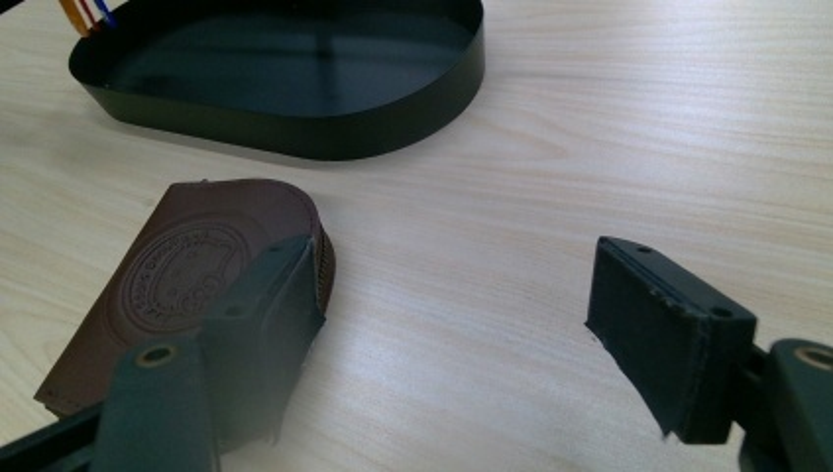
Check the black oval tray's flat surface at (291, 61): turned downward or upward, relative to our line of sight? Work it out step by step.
Normal (right, down, forward): [-0.17, -0.57, -0.80]
Result: up
